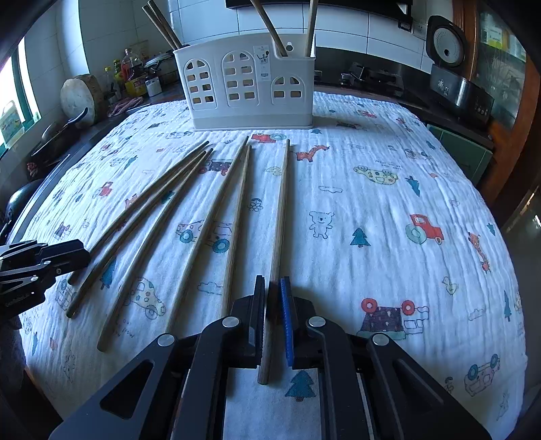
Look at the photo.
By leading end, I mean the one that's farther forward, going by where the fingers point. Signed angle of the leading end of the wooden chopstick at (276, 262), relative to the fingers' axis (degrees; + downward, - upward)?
-38
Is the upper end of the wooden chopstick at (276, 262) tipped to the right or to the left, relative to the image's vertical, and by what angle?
to the right by 6 degrees
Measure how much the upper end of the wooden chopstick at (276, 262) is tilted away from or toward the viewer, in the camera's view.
away from the viewer by 42 degrees
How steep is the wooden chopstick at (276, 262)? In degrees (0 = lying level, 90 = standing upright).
1 degree
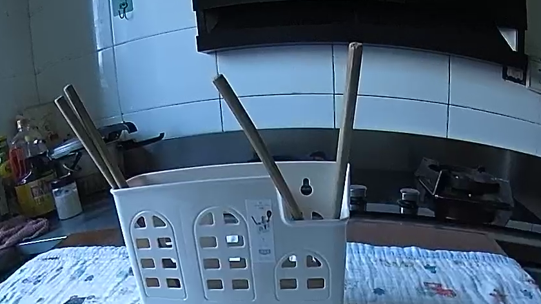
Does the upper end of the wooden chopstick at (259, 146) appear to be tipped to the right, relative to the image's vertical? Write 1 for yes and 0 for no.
0
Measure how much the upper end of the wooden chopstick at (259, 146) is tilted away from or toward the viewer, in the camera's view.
toward the viewer by 30 degrees
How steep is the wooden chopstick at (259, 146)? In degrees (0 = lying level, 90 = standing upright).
58 degrees
